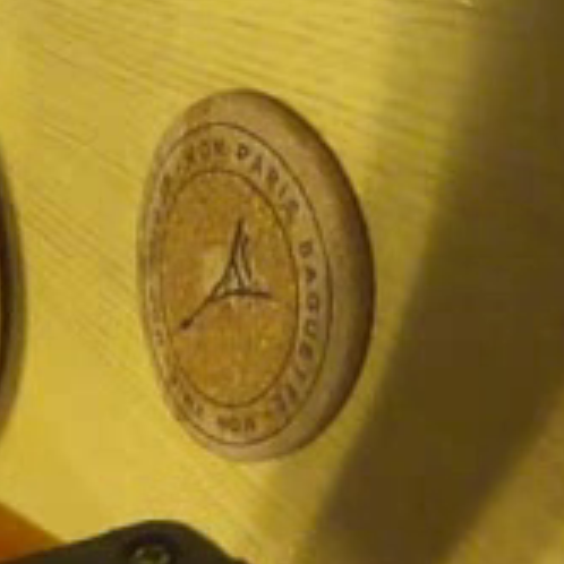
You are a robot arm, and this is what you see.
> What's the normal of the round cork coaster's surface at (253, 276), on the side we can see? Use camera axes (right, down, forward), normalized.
x=-0.84, y=0.18, z=-0.51
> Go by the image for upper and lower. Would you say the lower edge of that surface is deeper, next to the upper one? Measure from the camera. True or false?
True
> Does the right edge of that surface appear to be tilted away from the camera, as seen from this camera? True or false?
False
